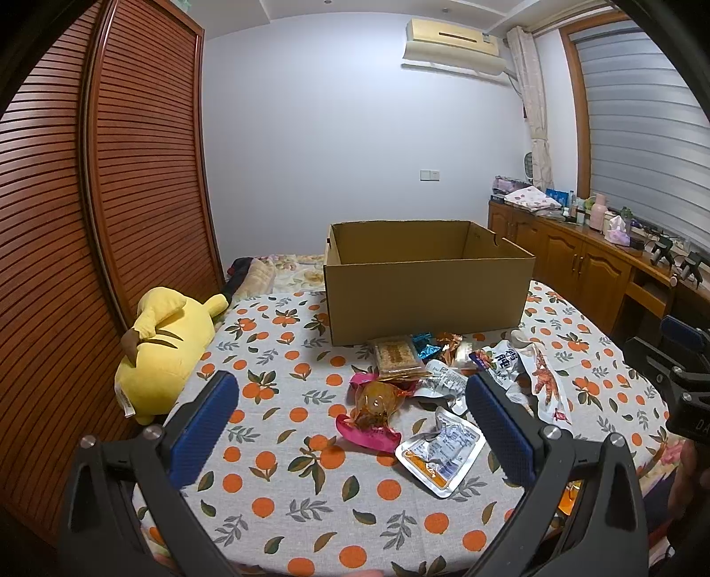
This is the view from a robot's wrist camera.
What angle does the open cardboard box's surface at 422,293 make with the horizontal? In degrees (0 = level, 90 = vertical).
87°
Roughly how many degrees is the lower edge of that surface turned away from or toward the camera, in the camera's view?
away from the camera by 31°
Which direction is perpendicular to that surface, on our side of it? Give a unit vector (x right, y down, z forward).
(0.06, 0.47, -0.88)
